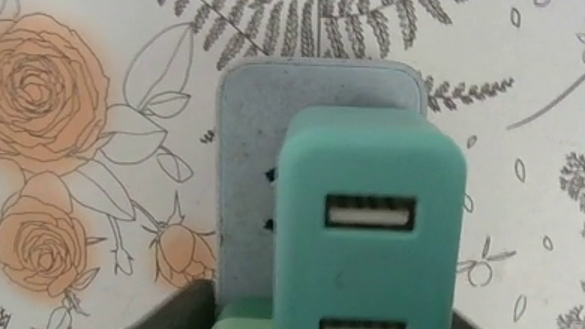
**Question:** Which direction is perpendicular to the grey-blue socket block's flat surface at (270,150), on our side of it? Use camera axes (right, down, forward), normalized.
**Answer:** (-0.07, 0.16, -0.98)

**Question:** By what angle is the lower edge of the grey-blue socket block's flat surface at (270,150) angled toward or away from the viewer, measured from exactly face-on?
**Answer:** 8 degrees away

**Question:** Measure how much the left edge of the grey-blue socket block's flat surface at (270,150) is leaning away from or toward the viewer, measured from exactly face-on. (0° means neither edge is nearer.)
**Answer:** 6 degrees away

